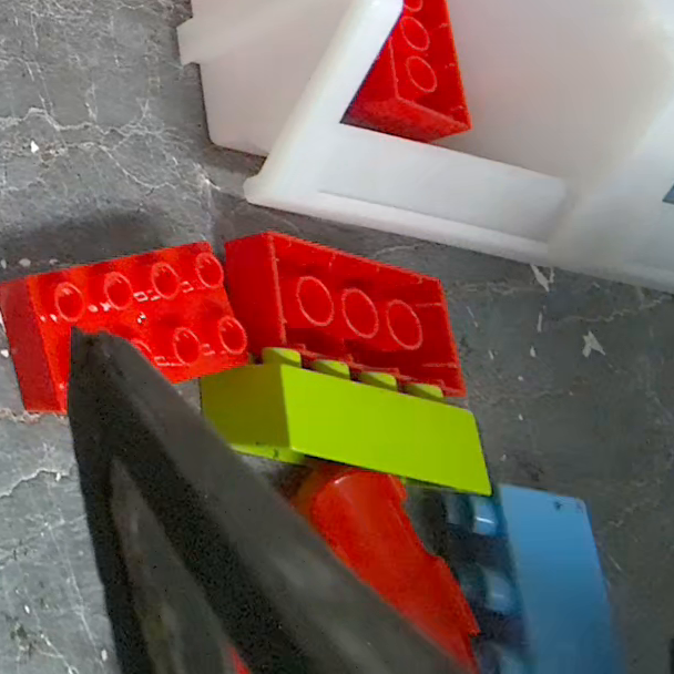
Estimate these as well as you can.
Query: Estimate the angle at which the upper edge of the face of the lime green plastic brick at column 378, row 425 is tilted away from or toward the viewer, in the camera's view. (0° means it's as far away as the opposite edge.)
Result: 6 deg away.
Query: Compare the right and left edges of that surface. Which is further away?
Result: Right.
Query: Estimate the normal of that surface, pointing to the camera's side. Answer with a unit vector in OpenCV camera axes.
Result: x=0.74, y=-0.13, z=-0.66
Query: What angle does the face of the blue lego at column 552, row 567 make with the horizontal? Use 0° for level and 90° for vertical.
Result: 3 deg.
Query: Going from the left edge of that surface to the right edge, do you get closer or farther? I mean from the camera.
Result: Farther.
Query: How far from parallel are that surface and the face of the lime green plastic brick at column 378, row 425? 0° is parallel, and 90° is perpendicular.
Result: 2 deg.
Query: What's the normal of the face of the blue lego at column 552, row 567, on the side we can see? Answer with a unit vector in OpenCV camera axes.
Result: x=0.75, y=-0.10, z=-0.66
